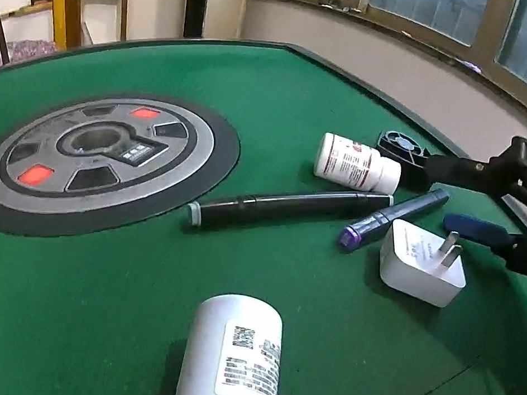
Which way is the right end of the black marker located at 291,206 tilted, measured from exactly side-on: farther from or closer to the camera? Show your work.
Ends: right 393,202; left 189,216
Axis, left to right (right, down, forward): x=0.91, y=-0.07, z=0.40
Result: farther
